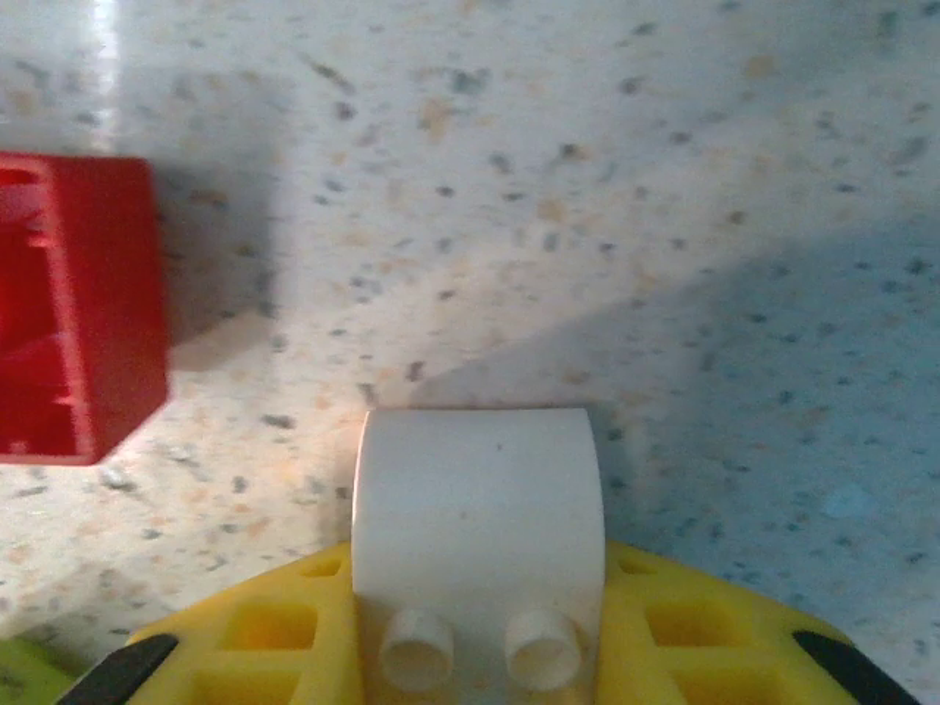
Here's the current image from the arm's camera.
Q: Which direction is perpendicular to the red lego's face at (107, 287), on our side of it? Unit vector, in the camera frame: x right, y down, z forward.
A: (1.00, 0.03, 0.08)
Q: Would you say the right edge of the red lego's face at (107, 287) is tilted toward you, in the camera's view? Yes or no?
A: No.
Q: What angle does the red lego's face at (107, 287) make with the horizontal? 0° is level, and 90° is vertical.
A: 89°.
